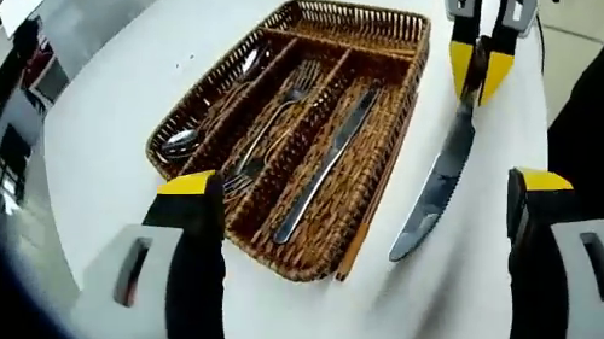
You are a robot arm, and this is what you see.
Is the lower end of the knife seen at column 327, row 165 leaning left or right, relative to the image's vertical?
Left
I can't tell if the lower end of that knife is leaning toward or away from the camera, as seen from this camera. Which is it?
Toward the camera
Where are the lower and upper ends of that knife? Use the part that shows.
column 276, row 242 and column 376, row 84
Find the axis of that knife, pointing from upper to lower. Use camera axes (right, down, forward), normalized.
x=-0.55, y=0.81, z=-0.22
